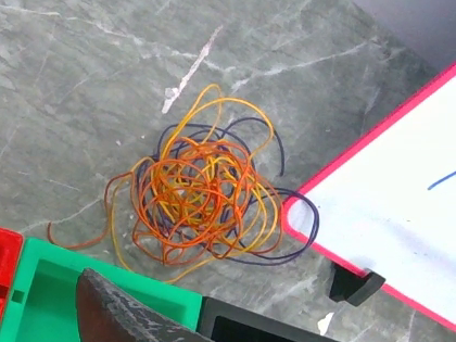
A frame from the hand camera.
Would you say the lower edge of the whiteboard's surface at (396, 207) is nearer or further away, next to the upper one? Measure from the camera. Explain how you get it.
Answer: Normal (right, down, forward): x=0.13, y=0.51, z=-0.85
Result: further away
